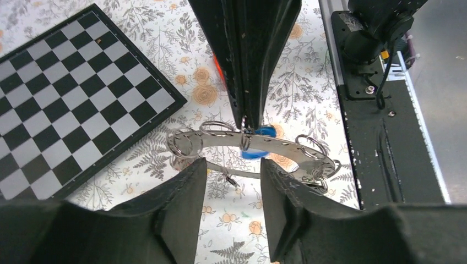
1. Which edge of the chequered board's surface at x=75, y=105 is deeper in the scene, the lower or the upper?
Upper
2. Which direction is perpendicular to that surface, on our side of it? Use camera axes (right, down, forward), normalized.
(-0.03, -0.37, -0.93)
